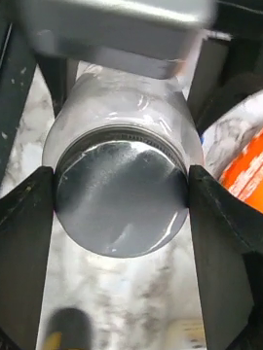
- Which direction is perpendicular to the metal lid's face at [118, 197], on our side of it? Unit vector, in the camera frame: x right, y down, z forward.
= [0.03, 0.40, -0.92]
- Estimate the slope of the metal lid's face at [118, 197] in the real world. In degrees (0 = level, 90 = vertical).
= 9 degrees.
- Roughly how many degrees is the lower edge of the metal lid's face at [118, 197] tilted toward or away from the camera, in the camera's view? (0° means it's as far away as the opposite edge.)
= 27 degrees away.
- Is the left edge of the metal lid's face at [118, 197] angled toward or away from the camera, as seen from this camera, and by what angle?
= 0 degrees.
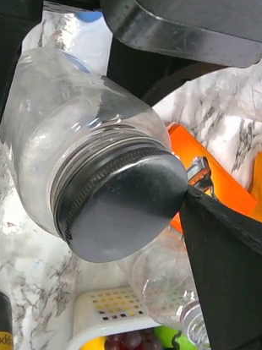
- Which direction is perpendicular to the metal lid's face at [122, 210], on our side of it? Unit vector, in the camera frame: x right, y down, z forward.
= [0.46, 0.52, -0.72]
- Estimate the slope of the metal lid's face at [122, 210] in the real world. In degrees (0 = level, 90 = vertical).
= 15 degrees.
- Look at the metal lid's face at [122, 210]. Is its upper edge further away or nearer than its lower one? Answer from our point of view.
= Nearer.
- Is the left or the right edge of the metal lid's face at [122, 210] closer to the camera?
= Left.
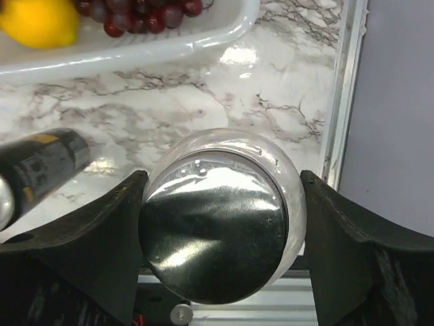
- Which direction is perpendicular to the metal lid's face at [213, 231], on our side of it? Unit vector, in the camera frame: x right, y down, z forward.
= [-0.12, 0.09, -0.99]
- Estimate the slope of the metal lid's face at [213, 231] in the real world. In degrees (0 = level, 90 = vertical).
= 15 degrees.
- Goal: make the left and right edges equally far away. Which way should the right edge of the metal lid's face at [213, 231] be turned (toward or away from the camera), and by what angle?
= Turn it 8 degrees away from the camera.
